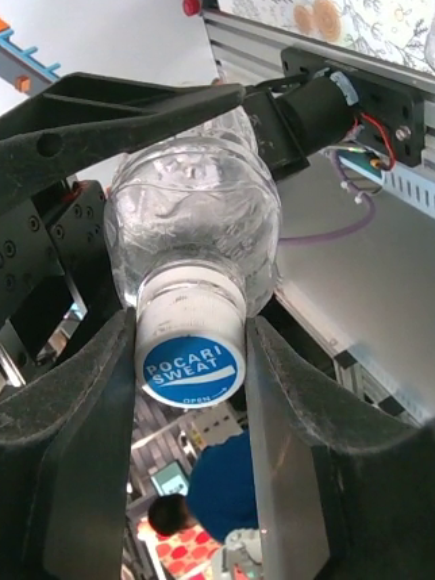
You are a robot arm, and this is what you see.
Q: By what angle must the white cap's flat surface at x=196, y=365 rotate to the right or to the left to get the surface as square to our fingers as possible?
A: 0 deg
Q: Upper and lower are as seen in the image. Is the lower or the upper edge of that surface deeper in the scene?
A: Lower
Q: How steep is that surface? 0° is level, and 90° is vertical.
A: 68 deg
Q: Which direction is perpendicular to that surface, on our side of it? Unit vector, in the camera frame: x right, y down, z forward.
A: [0.02, 0.57, -0.82]
